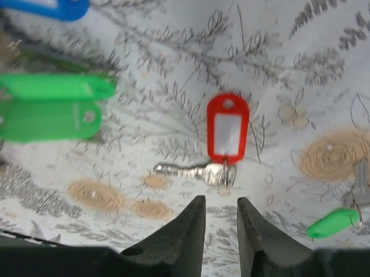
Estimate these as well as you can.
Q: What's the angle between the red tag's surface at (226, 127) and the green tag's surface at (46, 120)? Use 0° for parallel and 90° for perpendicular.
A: 50 degrees.
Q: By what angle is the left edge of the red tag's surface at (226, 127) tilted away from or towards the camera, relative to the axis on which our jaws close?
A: 2 degrees away from the camera.
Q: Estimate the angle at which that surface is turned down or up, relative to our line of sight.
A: 39 degrees down.
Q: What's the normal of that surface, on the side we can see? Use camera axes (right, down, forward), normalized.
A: (-0.13, 0.66, -0.74)
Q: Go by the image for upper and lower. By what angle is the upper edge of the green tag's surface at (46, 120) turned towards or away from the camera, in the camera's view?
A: 5 degrees away from the camera.
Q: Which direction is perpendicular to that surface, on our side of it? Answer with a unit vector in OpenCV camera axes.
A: (0.29, -0.03, -0.96)
